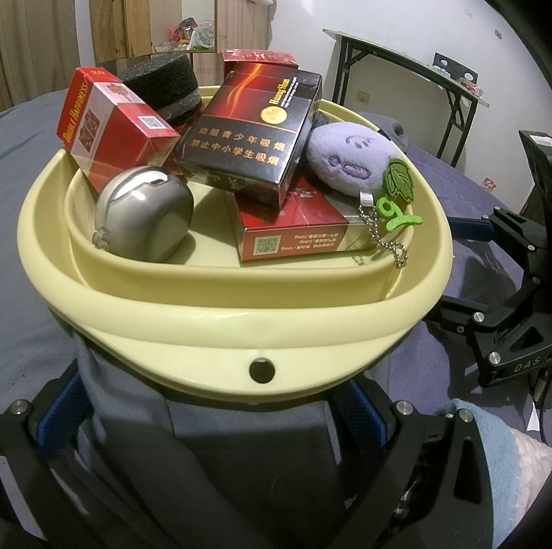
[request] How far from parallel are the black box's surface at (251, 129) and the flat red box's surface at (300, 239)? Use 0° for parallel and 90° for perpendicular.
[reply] 62 degrees
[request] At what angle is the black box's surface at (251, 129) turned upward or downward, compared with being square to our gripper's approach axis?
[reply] upward by 27 degrees
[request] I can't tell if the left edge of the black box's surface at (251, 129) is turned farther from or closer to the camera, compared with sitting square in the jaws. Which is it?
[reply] farther from the camera
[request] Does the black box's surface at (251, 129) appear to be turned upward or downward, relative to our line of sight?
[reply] upward
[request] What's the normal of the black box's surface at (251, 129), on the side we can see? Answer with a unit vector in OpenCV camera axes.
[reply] x=0.03, y=-0.21, z=-0.98
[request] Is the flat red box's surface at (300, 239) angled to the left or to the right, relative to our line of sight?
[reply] to the right
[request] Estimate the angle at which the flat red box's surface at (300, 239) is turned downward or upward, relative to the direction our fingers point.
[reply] downward by 31 degrees
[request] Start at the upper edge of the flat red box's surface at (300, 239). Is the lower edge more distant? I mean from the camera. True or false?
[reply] true
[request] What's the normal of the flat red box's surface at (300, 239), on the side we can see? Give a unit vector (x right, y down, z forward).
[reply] x=0.31, y=0.71, z=-0.63
